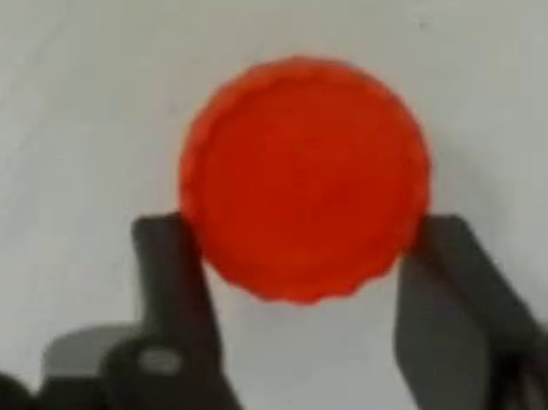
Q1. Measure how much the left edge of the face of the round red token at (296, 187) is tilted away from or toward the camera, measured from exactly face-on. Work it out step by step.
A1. Normal (right, down, forward): [0.05, 0.16, -0.99]
Result: toward the camera by 4°

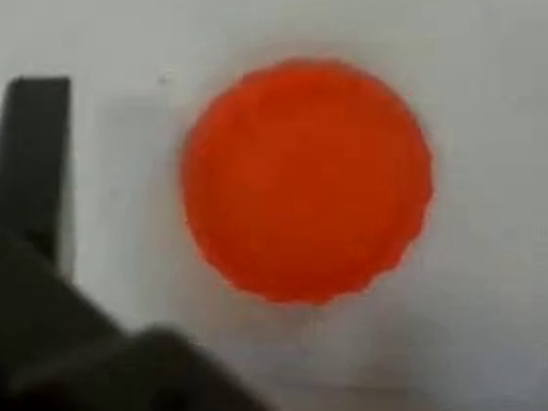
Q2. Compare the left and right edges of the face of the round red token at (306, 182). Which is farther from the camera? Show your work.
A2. Normal (right, down, forward): [0.15, 0.43, -0.89]
Result: the right edge

